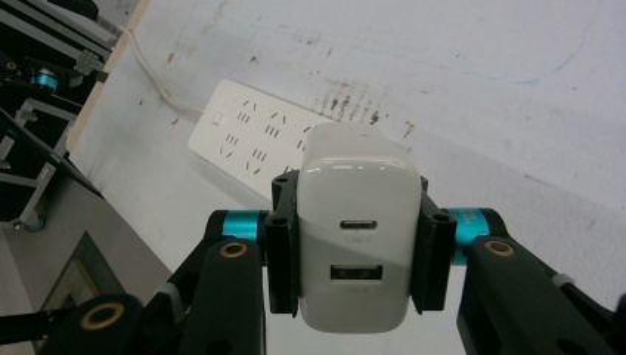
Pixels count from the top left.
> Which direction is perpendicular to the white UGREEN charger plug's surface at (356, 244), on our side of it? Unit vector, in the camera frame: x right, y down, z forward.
(-0.02, 0.30, -0.96)
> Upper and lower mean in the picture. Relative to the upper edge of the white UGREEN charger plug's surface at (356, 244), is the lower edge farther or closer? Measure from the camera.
farther
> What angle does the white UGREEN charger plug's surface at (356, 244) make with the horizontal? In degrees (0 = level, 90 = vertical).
42°
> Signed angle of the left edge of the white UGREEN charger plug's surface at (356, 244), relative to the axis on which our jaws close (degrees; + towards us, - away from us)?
-1
